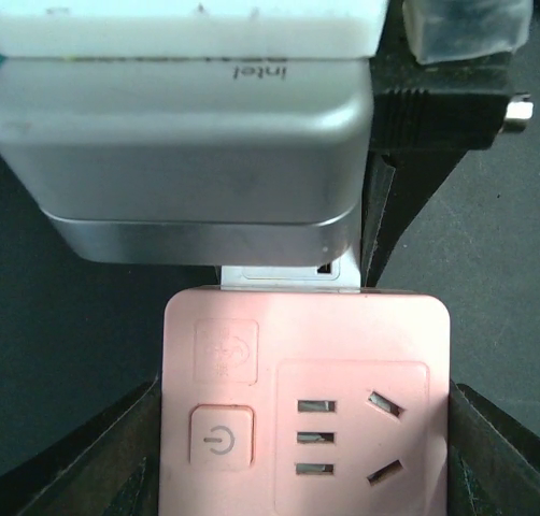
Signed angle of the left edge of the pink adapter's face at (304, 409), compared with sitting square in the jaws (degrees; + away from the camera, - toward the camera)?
-1
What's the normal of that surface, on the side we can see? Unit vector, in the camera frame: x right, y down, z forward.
(-0.07, -0.06, -1.00)
